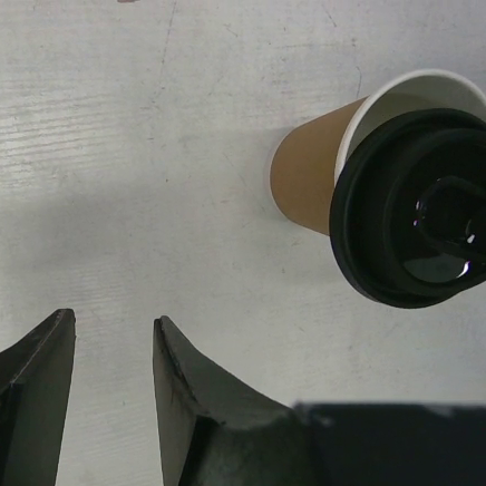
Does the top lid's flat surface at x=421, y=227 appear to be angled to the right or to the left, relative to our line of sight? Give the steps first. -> Normal (right, down, forward): x=0.45, y=0.18, z=-0.87
Result: right
